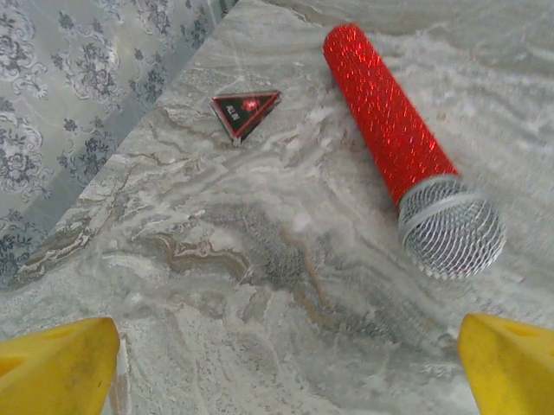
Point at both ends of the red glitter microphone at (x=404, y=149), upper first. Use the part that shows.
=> (x=336, y=27) and (x=472, y=273)
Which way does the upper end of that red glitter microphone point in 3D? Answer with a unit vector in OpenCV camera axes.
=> [-0.13, -0.76, 0.63]
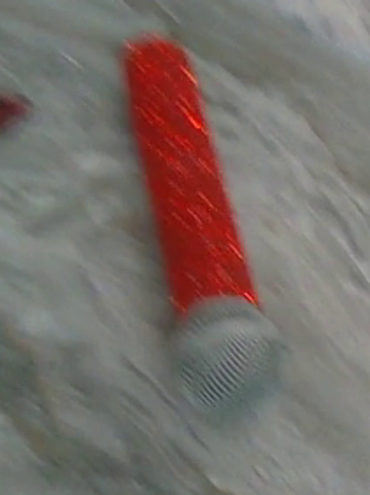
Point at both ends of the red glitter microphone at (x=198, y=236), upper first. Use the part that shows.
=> (x=152, y=35) and (x=238, y=409)
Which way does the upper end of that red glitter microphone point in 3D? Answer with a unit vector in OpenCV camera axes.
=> [-0.13, -0.73, 0.67]
